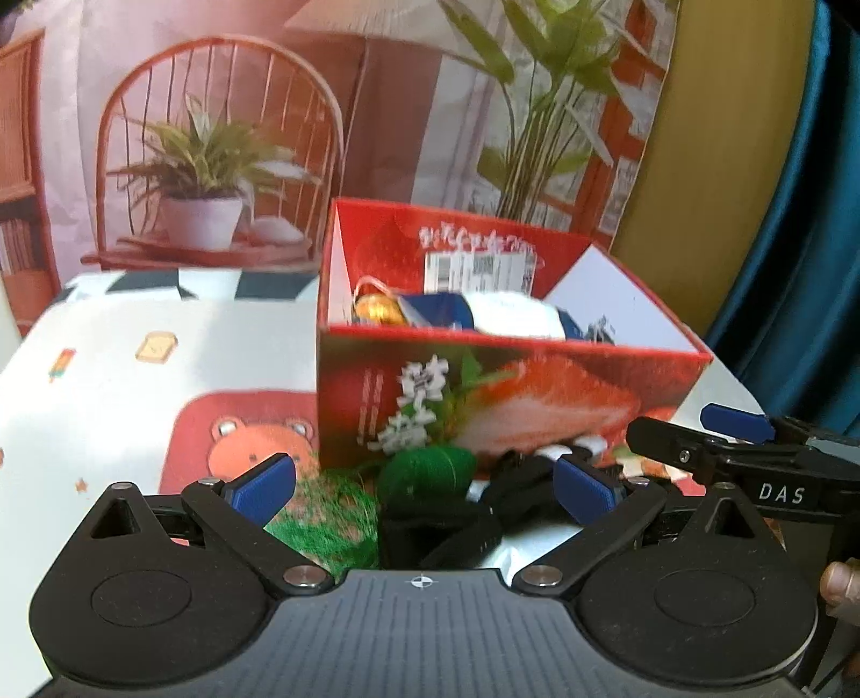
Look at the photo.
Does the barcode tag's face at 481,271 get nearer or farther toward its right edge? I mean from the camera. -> Farther
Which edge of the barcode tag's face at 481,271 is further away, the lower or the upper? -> Lower
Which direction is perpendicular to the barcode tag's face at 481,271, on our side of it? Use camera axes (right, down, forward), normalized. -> (0.19, 0.52, -0.83)
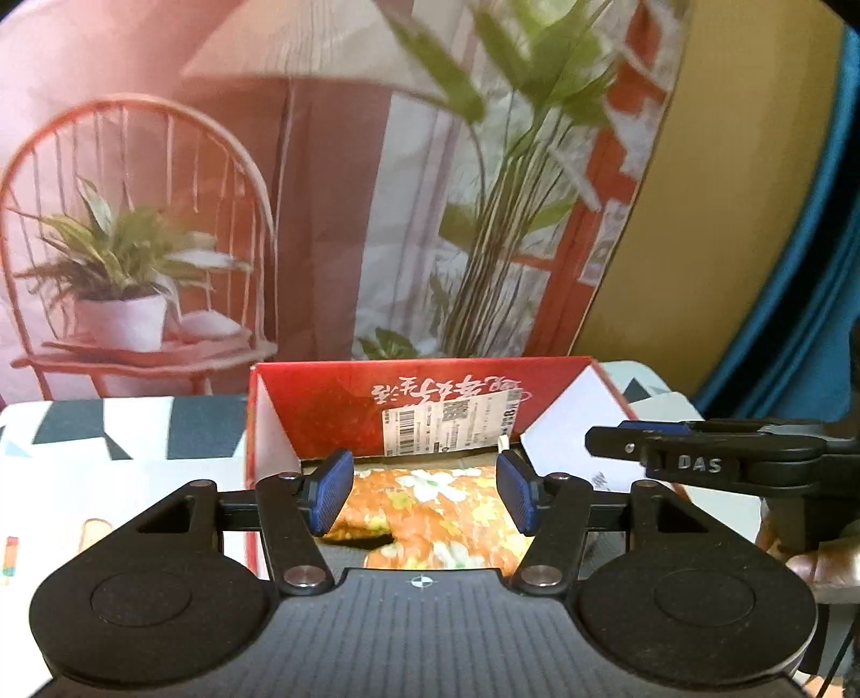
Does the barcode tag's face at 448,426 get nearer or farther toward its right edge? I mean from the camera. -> Farther
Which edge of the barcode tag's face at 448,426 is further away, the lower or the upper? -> Lower
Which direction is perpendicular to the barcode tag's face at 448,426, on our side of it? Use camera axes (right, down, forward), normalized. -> (0.26, 0.58, -0.77)
